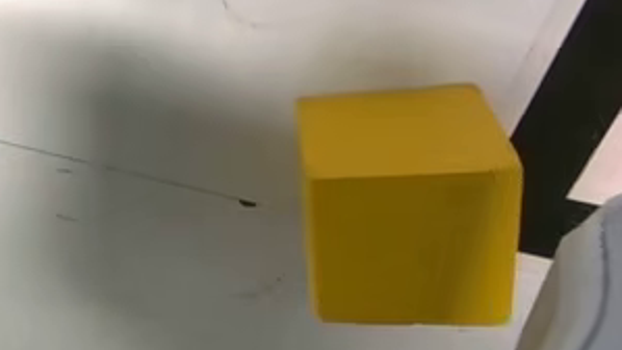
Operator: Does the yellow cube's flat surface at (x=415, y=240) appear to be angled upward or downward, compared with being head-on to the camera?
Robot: Down
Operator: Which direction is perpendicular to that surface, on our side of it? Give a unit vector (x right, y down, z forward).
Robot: x=0.06, y=0.49, z=-0.87
